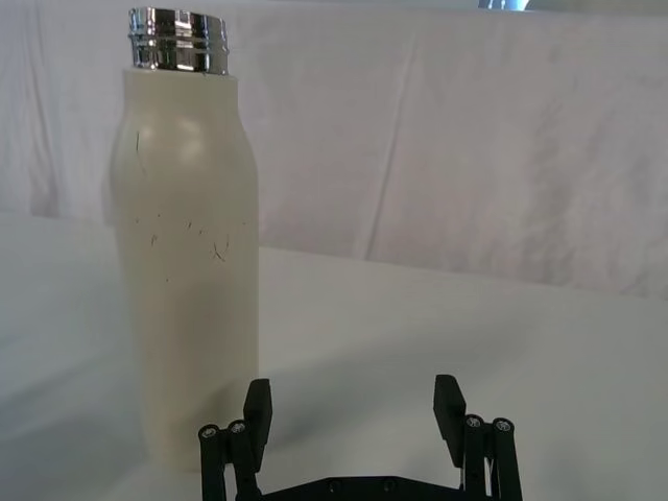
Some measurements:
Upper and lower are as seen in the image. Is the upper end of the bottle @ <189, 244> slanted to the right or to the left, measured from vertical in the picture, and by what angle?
3° to the left
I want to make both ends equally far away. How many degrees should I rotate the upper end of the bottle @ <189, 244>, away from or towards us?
Turn it 21° away from us
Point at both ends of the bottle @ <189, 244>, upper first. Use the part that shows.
<176, 10> and <203, 467>
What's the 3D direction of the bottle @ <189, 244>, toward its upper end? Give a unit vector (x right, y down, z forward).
x=0.05, y=-0.96, z=-0.29
